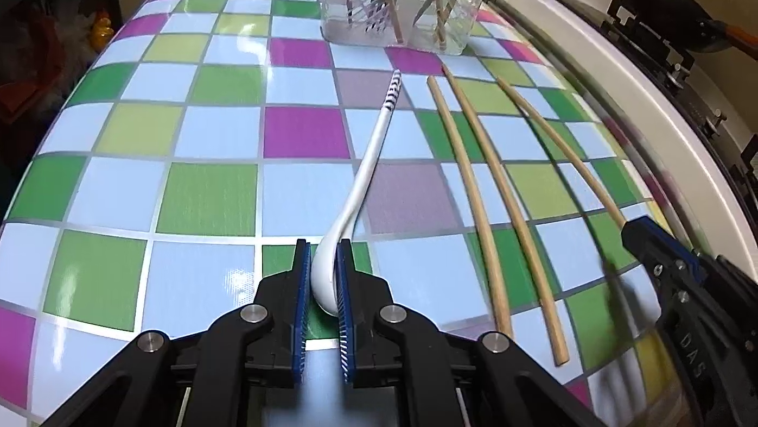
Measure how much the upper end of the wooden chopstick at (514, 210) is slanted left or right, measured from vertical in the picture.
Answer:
Left by 22 deg.
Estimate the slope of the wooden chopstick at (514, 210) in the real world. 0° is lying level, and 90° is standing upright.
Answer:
0 deg.
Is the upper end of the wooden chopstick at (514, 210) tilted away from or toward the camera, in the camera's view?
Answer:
Away.
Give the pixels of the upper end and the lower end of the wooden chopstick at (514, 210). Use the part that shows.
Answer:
(442, 64) and (562, 364)
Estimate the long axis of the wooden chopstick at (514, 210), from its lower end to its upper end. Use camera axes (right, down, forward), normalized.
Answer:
x=-0.15, y=-0.84, z=0.53
